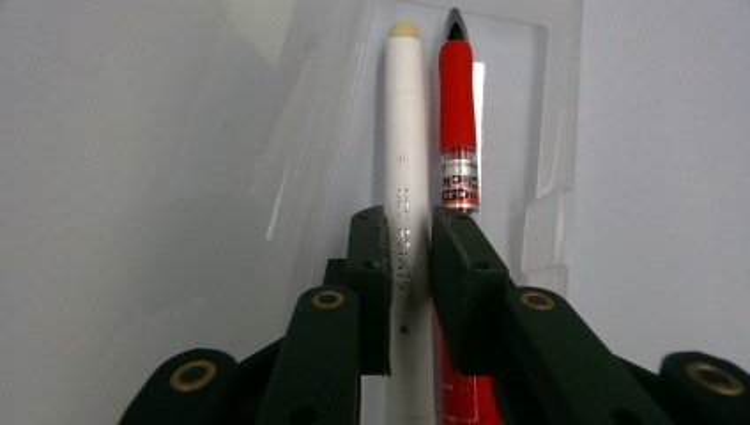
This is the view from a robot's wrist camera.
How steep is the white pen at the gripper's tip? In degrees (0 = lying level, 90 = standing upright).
0°
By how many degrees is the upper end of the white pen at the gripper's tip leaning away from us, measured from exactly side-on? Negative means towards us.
16
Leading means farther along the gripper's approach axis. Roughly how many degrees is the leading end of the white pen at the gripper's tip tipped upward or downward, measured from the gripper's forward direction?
59° upward
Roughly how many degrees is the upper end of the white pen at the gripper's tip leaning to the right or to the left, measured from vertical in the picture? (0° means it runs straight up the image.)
1° to the left
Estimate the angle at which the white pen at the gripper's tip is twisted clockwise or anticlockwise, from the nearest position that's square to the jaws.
0°
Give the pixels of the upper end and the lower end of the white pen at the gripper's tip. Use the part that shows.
<403, 21> and <412, 424>
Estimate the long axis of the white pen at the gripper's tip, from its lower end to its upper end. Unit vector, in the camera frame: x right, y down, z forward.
(0.00, -0.97, 0.24)
